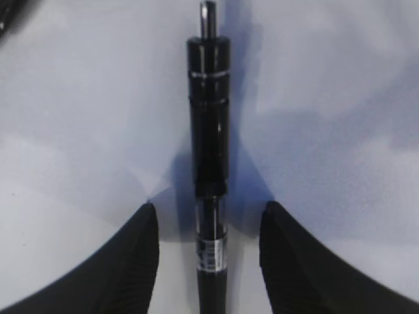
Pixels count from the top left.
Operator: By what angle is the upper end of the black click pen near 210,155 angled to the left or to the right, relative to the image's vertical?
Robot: left by 1°
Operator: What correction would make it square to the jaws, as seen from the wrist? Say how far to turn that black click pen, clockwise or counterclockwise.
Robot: turn it CW by 1°
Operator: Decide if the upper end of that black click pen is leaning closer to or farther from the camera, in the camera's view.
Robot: closer
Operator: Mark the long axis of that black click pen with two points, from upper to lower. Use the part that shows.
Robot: 209,1 and 212,313
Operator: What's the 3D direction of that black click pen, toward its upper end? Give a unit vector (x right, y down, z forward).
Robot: [-0.01, -0.87, -0.48]
